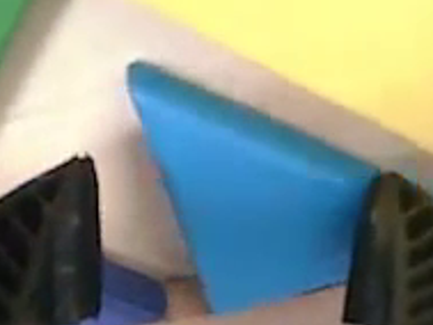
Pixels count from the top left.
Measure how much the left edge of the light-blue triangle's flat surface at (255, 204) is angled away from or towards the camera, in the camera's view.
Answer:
4° towards
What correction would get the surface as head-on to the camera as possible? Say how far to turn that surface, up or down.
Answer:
turn it 39° up
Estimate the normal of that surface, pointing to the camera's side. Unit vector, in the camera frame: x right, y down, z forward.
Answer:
x=0.02, y=0.60, z=-0.80
